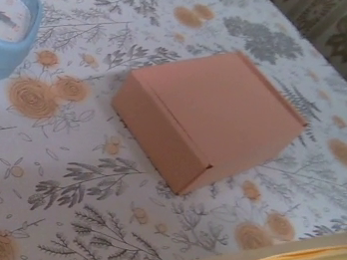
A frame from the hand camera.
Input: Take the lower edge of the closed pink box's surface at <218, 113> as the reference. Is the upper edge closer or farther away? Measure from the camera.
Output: Farther away.
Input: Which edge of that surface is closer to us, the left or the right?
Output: Left.
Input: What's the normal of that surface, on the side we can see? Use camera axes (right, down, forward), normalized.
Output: x=0.54, y=-0.60, z=-0.59
